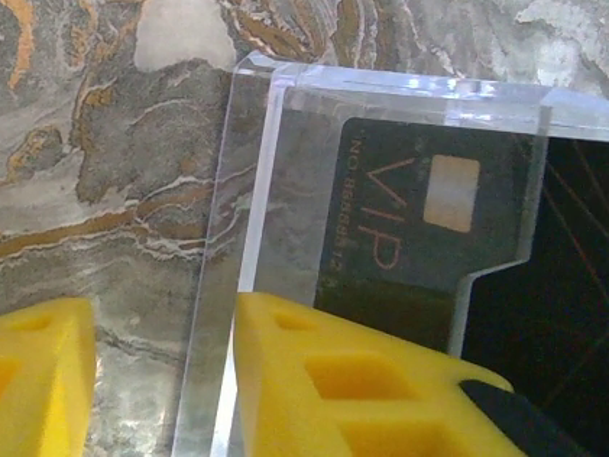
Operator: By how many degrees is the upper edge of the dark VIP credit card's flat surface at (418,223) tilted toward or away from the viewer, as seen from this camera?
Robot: 7 degrees toward
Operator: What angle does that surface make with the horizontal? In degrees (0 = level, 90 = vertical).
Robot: 59 degrees
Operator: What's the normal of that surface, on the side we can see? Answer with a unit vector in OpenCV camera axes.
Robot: [-0.22, 0.13, -0.97]
